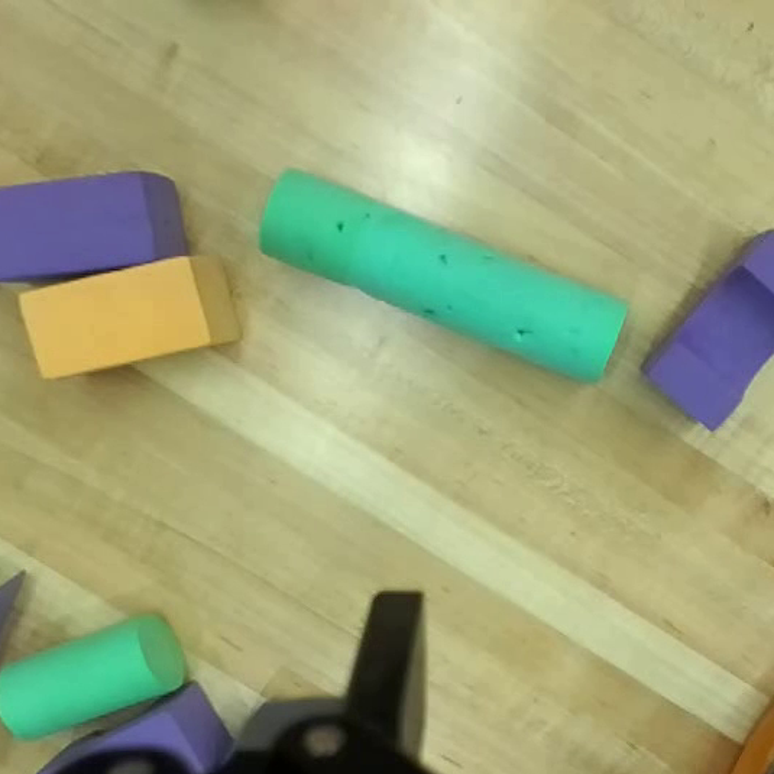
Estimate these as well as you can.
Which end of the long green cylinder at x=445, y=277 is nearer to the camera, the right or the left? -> Right.
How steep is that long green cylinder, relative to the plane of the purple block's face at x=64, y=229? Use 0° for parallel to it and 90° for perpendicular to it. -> 3 deg.
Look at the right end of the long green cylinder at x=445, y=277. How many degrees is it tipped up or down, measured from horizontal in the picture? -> Down by 23 deg.
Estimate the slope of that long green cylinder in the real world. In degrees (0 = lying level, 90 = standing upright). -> 3 deg.
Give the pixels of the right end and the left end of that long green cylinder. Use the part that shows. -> x=613, y=349 and x=268, y=201
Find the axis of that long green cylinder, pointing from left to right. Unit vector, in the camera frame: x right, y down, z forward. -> (0.91, 0.38, -0.18)
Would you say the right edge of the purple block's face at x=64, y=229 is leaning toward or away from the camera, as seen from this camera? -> Toward.
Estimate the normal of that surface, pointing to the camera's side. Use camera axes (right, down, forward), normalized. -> (-0.15, 0.05, -0.99)
